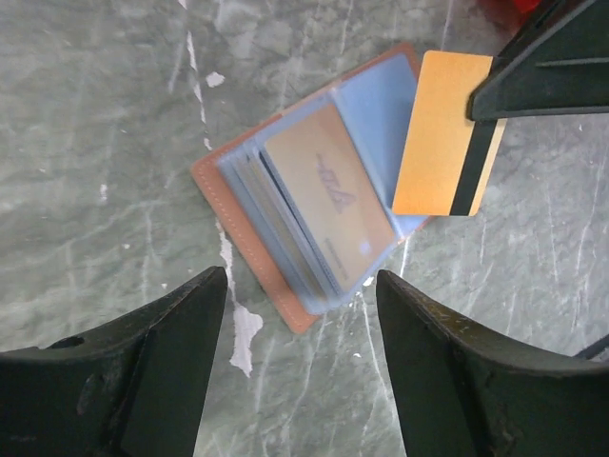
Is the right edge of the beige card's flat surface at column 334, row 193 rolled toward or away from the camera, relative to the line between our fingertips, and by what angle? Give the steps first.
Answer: Normal (right, down, forward): x=0.59, y=-0.10, z=-0.80
Line between the fingertips: x=1.00, y=0.00, z=-0.02
Result: away by 37 degrees
